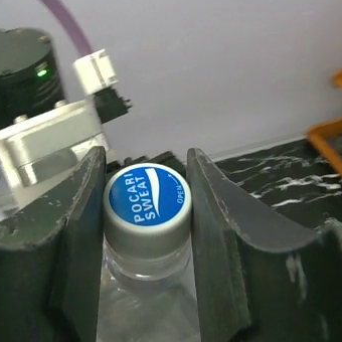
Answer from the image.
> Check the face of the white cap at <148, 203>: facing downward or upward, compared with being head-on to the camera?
Up.
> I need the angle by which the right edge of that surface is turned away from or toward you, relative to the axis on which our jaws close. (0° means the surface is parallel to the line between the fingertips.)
0°.
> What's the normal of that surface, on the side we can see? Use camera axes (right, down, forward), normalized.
x=0.02, y=-0.58, z=-0.81
